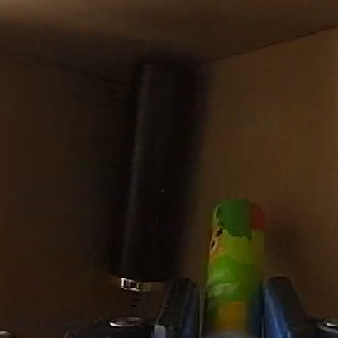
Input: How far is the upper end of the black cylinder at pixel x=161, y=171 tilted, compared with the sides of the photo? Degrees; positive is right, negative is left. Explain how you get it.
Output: Ends: upper x=179, y=60; lower x=145, y=283
Result: 9
